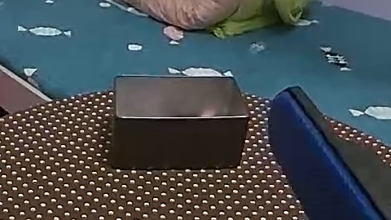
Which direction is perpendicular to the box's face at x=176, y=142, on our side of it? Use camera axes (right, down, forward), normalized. x=0.16, y=0.53, z=-0.84
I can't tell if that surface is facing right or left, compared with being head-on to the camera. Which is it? Right.
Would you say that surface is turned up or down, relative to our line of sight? Down.
